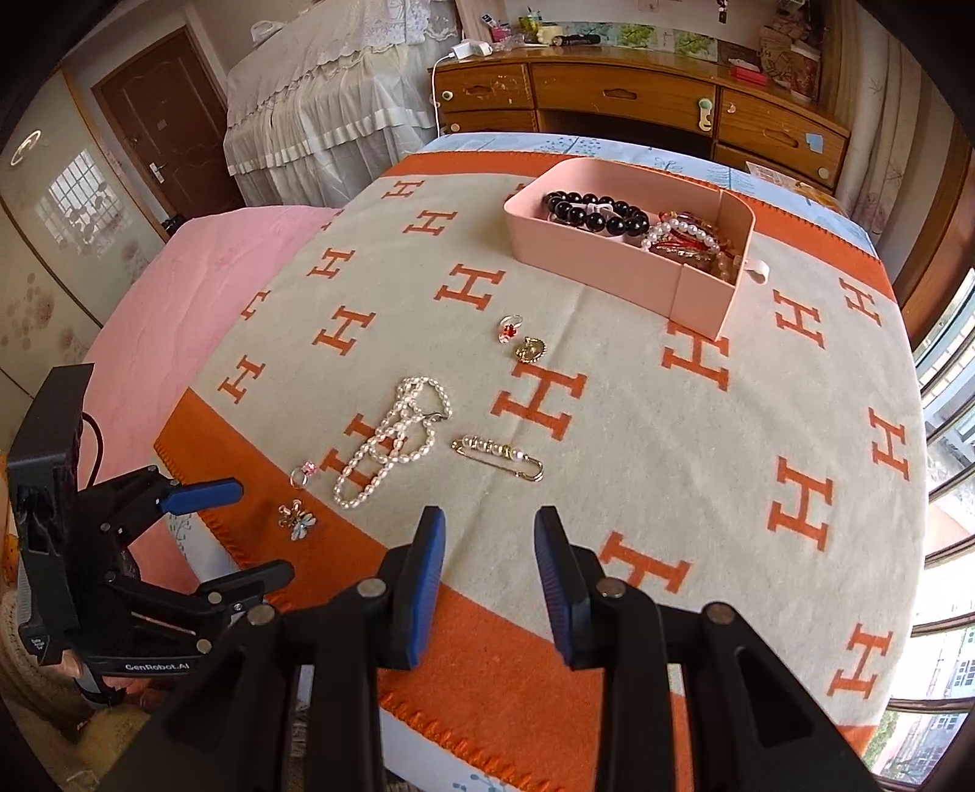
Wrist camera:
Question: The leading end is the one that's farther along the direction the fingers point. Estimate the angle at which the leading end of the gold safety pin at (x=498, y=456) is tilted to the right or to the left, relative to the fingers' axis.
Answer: 67 degrees to the left

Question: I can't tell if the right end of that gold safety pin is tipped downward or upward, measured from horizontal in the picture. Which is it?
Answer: Downward

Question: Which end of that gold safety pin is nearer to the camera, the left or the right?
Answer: The right end

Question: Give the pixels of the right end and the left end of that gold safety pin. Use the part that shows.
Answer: (x=543, y=473) and (x=452, y=439)

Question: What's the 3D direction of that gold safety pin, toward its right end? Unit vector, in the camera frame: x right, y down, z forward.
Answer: [0.89, 0.29, -0.34]

